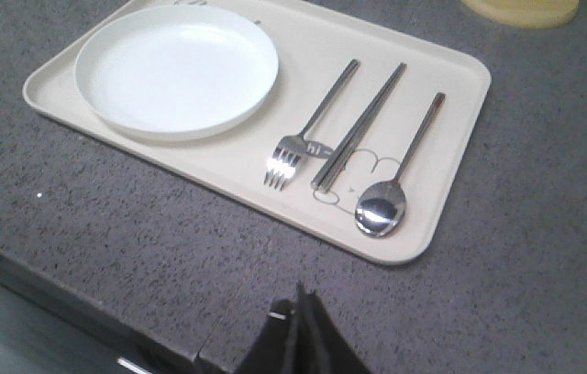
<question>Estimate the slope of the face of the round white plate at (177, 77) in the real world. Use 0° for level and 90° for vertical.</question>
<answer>1°</answer>
